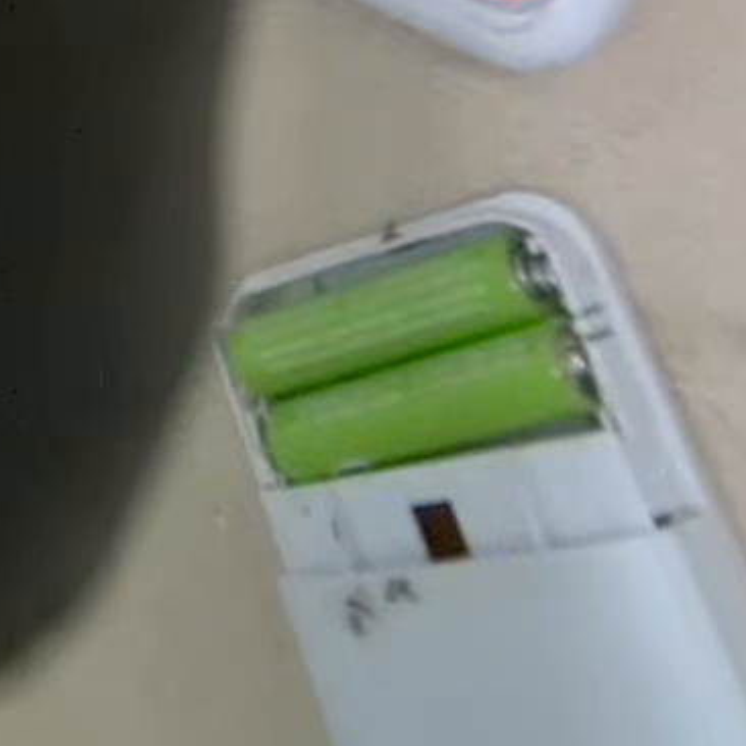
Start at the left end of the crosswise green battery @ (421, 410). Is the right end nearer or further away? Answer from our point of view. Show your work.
Ends: right (588, 370); left (266, 447)
Axis, left to right (right, down, forward): (0.77, -0.25, -0.59)
Result: nearer
